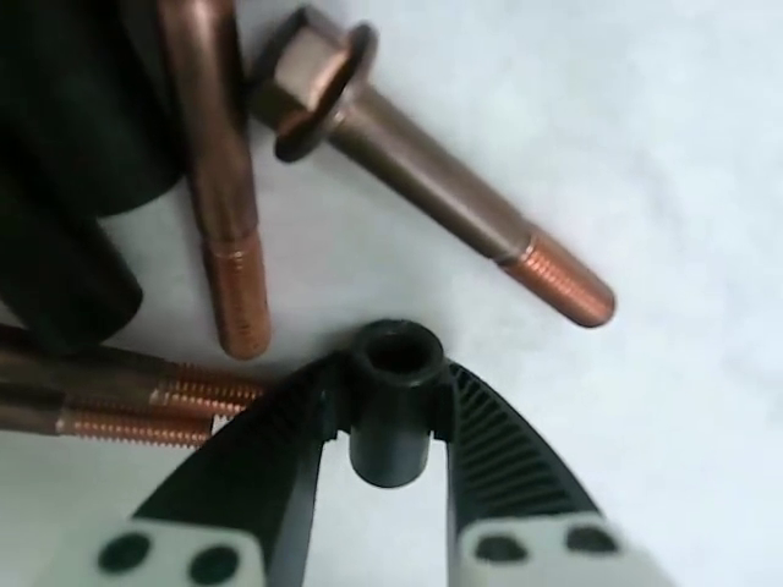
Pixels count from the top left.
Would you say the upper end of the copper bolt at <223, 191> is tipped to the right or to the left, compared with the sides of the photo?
to the left

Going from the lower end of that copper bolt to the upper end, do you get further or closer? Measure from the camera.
closer

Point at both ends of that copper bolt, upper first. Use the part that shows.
<193, 0> and <249, 358>

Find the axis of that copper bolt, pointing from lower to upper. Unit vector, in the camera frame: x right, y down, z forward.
[0.08, -0.72, -0.69]

